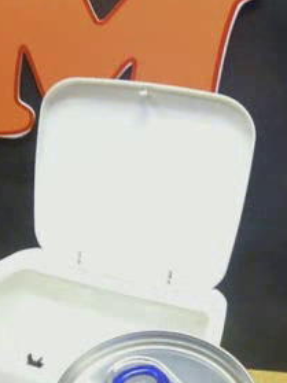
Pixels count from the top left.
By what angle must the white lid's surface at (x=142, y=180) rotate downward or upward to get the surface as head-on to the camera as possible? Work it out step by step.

Normal (right, down, forward): x=-0.34, y=0.14, z=-0.93
Result: Turn it up by 7°.

